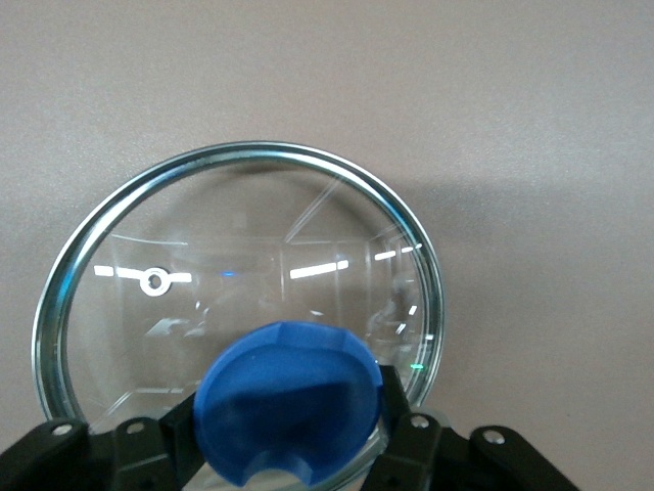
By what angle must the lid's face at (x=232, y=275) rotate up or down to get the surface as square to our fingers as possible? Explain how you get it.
Normal (right, down, forward): x=0.12, y=0.13, z=-0.98
Fingers: x=0.01, y=-0.08, z=1.00
Result: turn it 3 degrees up
